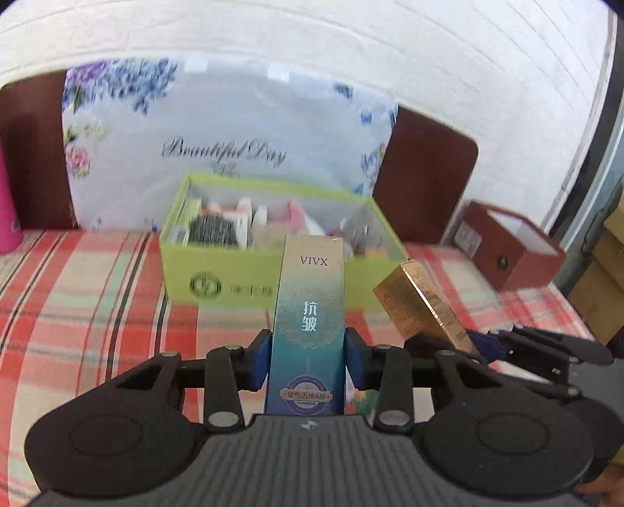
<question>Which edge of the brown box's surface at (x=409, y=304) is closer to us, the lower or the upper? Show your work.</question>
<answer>Normal (right, down, forward): x=-0.70, y=0.13, z=-0.70
Result: Upper</answer>
